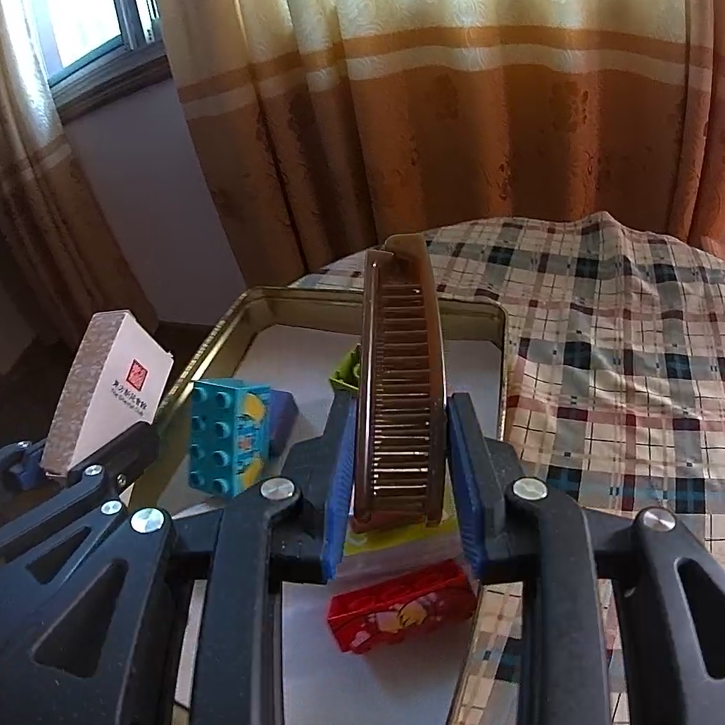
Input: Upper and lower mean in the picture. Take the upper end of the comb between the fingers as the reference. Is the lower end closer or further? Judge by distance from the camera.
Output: Closer
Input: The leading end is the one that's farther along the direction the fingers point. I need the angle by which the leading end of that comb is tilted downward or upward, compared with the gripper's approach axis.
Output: 41° upward
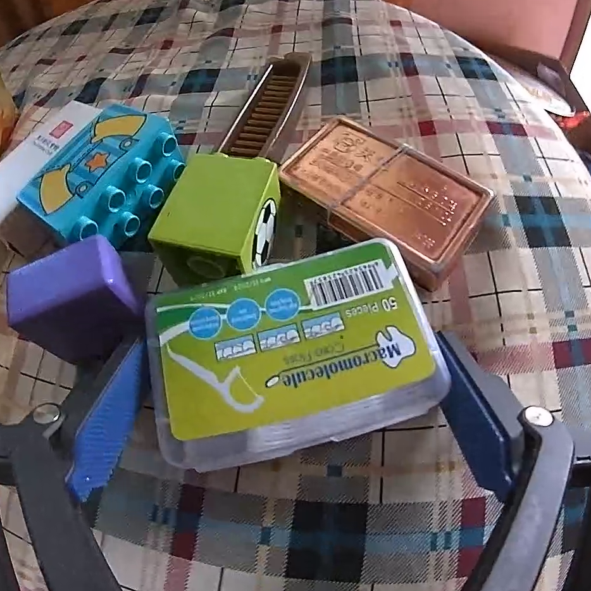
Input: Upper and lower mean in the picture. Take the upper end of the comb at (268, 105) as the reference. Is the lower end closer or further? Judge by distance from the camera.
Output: Closer
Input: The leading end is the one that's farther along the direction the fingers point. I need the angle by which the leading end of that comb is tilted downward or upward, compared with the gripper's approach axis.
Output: 42° upward
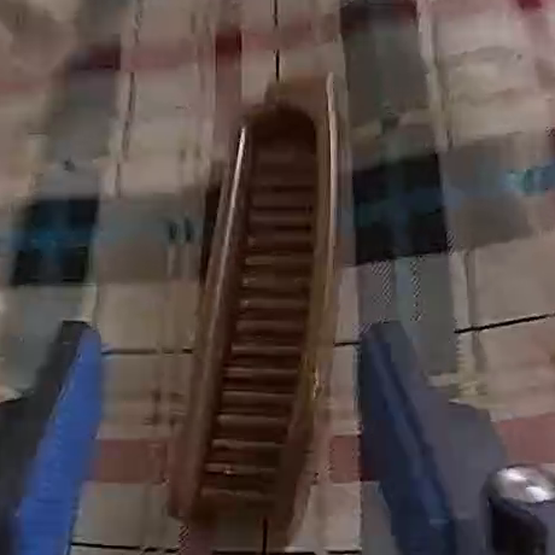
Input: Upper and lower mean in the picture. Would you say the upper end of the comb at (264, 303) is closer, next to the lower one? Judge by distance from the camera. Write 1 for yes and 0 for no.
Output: 0
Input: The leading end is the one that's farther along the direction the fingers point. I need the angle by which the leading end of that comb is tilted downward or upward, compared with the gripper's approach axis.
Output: 42° upward
